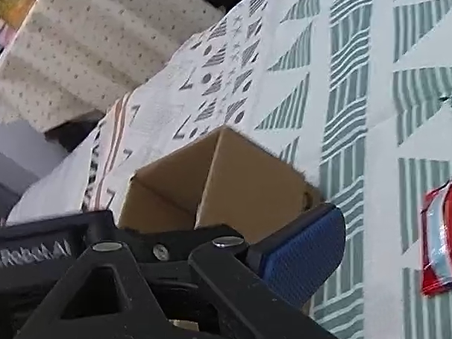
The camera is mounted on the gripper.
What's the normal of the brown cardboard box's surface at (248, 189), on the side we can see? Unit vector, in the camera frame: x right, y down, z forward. x=0.52, y=-0.30, z=-0.80
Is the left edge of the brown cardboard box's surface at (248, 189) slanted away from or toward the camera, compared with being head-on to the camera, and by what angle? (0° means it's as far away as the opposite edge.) toward by 35 degrees
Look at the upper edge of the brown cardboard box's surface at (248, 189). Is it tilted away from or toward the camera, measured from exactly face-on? away
